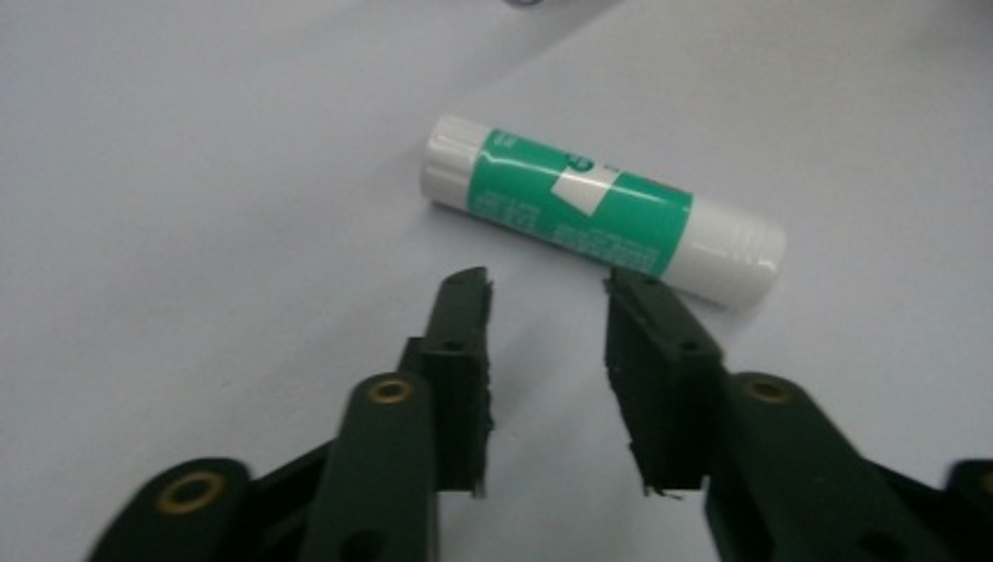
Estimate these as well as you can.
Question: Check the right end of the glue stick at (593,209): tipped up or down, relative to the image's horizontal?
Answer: Down

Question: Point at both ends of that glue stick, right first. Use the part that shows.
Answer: (776,276) and (425,148)

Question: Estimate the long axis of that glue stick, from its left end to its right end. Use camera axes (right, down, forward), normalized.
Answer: [0.93, 0.36, -0.09]

